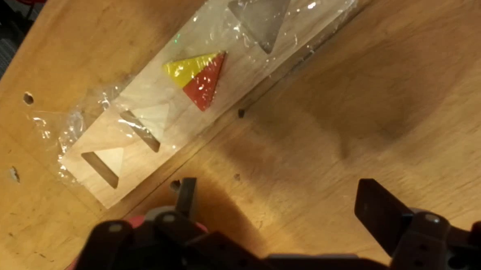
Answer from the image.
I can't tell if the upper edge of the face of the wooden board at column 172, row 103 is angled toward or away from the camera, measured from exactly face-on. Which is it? Toward.
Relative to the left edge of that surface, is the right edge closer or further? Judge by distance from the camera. Closer.
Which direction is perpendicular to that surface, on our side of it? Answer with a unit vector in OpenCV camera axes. (-0.14, 0.32, -0.94)
